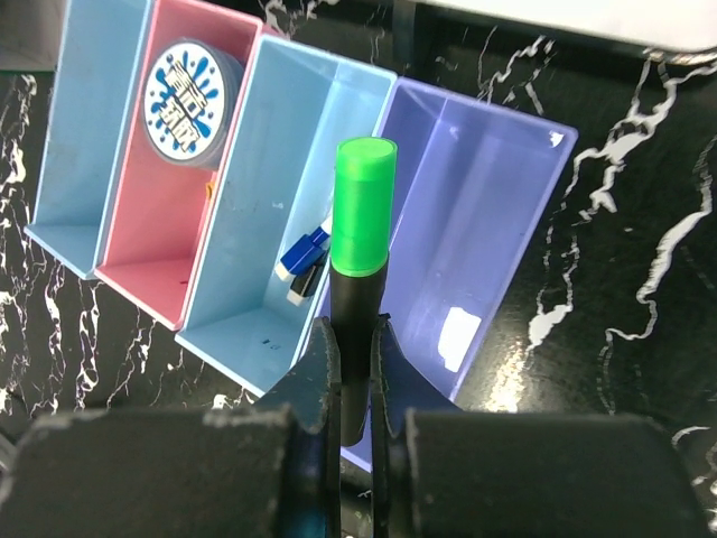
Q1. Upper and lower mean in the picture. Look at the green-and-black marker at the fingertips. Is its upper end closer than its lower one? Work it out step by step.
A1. Ends: upper column 360, row 137; lower column 353, row 445
Axis, lower to upper (right, down, forward): [0.02, -0.86, -0.51]
Result: Yes

